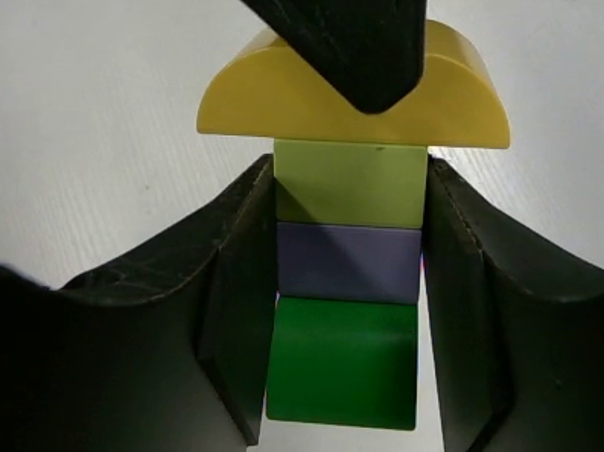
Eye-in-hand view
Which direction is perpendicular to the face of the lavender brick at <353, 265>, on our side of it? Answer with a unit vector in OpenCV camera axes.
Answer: (-0.13, 0.45, -0.88)
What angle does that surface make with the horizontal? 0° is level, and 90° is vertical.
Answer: 39 degrees
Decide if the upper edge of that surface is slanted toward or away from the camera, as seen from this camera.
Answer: toward
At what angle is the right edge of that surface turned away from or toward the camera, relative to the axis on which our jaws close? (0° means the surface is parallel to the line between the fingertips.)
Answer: 2 degrees toward
